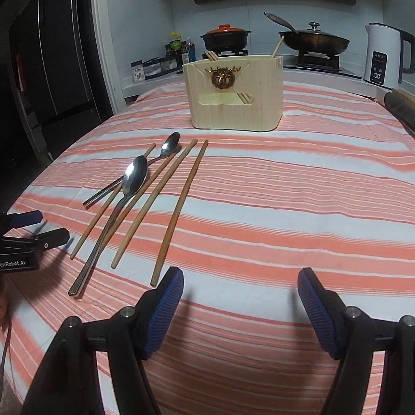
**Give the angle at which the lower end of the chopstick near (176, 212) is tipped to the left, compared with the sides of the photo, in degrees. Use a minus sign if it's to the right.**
21

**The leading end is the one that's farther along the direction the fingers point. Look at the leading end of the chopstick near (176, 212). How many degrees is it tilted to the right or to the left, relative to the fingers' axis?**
to the right by 5 degrees

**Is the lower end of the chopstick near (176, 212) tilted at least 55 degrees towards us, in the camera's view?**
no

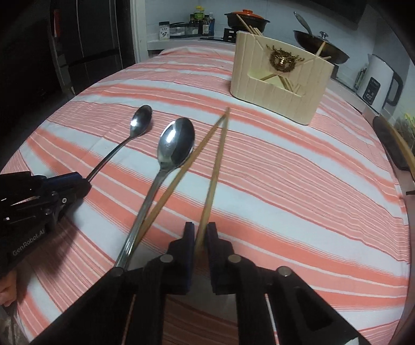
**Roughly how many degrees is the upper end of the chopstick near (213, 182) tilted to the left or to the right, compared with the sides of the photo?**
to the right by 13 degrees

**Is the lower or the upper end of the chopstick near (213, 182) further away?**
the upper end

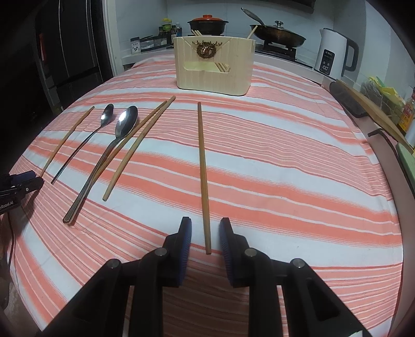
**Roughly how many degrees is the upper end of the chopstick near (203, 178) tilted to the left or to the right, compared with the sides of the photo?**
to the left by 4 degrees

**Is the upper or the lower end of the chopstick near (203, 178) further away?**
the upper end

